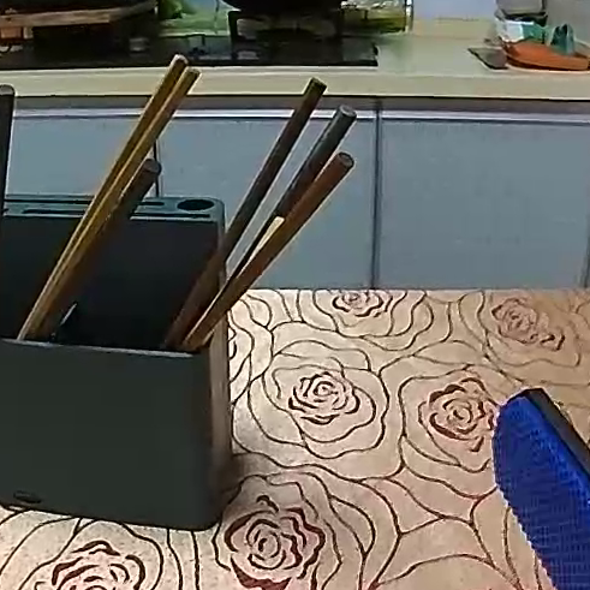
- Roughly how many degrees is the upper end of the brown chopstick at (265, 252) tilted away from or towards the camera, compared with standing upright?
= 24 degrees towards the camera
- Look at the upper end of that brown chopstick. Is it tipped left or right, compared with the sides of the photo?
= Right
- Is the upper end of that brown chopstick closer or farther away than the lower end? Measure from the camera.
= Closer
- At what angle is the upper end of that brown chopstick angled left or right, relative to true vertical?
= 32 degrees right
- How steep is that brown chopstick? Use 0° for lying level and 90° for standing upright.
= 52 degrees
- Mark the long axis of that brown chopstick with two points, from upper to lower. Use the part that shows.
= (346, 153) and (183, 350)
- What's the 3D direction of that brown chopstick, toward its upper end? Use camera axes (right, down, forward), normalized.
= [0.52, -0.56, -0.65]
